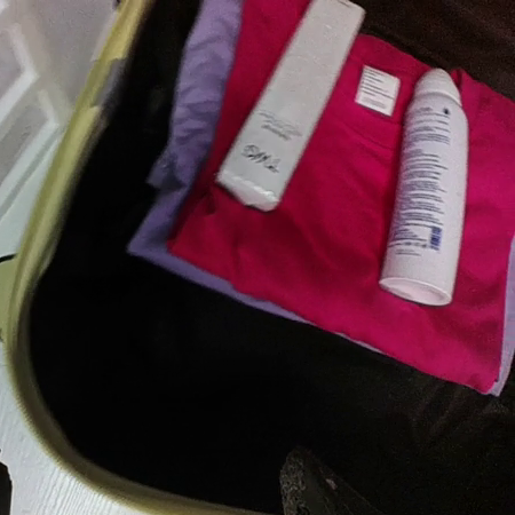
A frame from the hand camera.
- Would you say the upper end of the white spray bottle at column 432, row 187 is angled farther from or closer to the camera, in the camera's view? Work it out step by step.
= Ends: upper column 436, row 69; lower column 413, row 302
Axis, lower to upper (right, down, forward): [0.30, -0.93, 0.23]
Result: farther from the camera
